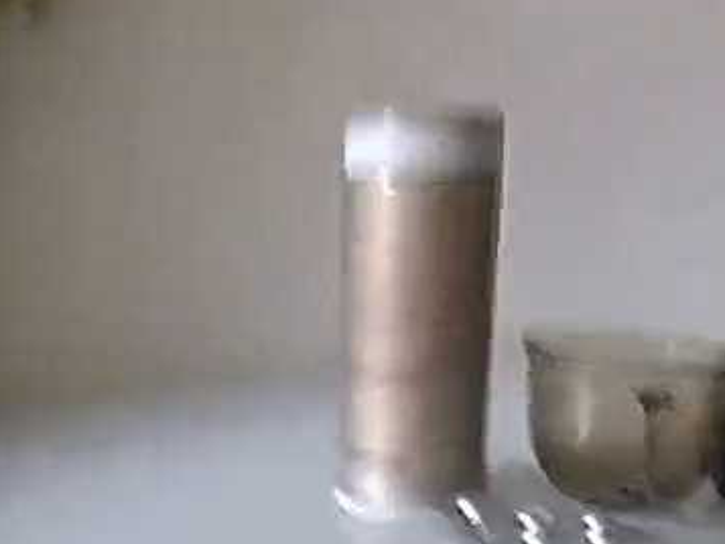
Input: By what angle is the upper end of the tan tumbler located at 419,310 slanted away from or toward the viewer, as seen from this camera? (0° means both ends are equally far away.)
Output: toward by 8 degrees
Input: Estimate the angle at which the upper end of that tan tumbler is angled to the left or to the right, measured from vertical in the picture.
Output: right by 4 degrees
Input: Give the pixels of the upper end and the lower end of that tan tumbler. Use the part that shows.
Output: 434,108 and 408,516
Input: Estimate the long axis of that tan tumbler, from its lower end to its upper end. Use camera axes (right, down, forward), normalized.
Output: (0.02, -0.99, -0.10)
